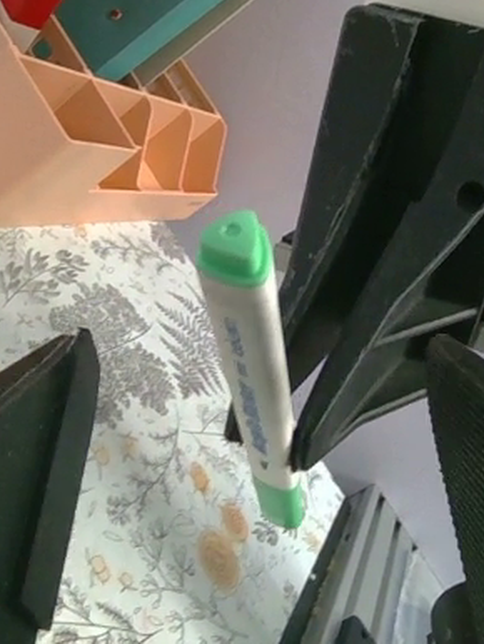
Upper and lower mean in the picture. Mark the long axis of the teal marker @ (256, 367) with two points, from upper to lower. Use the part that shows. (232, 214) and (283, 530)
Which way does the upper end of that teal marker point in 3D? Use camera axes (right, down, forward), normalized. x=-0.10, y=-0.58, z=-0.81
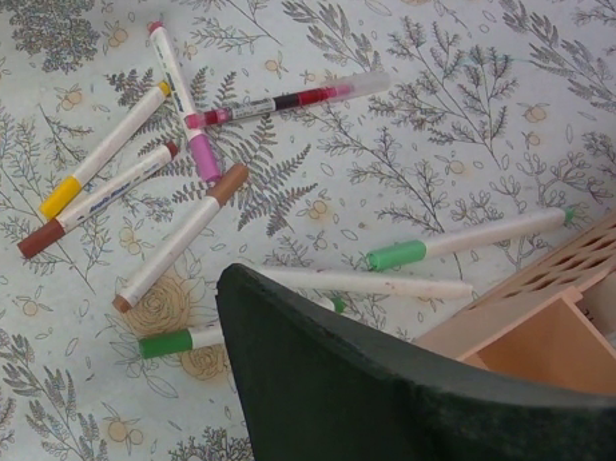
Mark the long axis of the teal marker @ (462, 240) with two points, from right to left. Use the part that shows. (575, 214) and (367, 262)
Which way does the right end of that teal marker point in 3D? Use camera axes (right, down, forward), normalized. x=0.90, y=-0.23, z=0.37
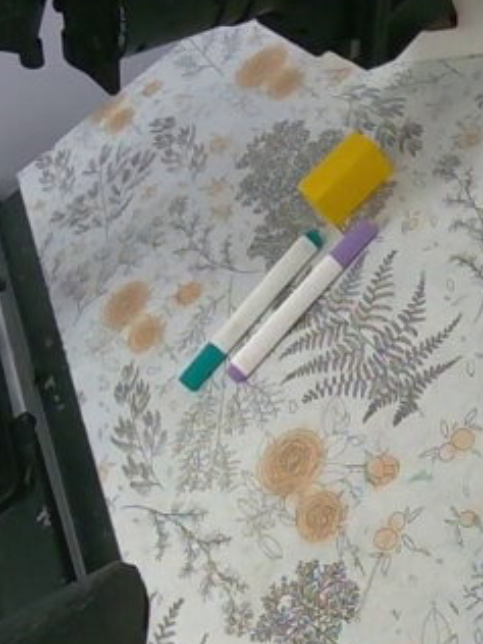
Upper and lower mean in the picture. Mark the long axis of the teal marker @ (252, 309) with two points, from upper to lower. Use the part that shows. (319, 232) and (185, 386)
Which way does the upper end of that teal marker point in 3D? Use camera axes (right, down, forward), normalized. x=0.66, y=-0.75, z=0.08
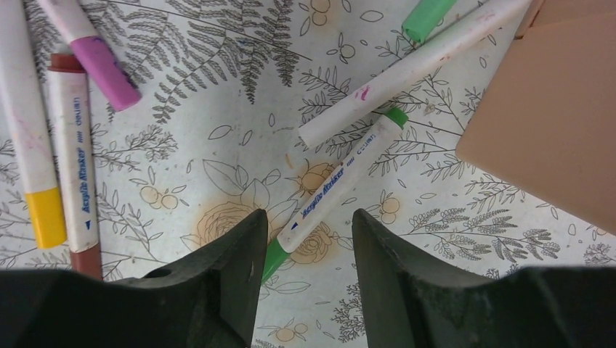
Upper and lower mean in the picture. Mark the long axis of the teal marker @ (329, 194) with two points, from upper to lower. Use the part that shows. (401, 110) and (257, 277)
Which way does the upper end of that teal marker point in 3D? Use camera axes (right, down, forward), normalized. x=0.63, y=-0.76, z=-0.18
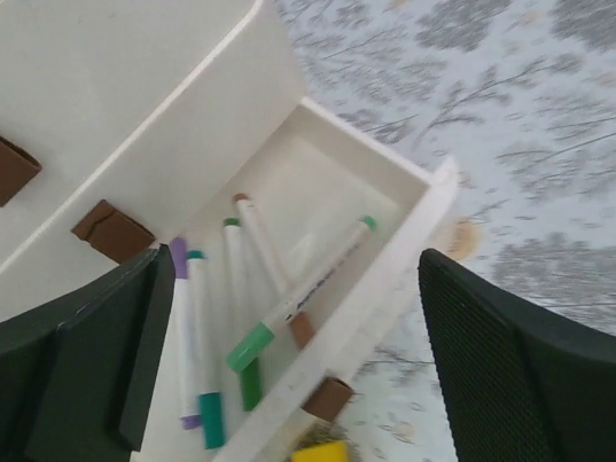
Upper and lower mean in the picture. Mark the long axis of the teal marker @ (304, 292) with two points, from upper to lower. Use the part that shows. (375, 221) and (230, 367)
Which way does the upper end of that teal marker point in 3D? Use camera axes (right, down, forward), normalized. x=0.70, y=-0.68, z=0.20
